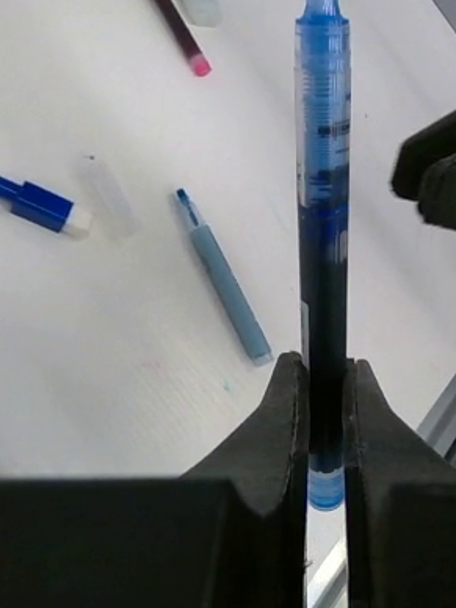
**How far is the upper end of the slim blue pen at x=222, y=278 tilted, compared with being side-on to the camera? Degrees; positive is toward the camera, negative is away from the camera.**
-14

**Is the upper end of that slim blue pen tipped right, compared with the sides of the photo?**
No

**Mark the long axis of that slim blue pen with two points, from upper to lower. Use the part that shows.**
x=178, y=190 and x=265, y=363

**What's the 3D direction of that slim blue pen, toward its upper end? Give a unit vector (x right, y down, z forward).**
(-0.43, -0.88, 0.20)

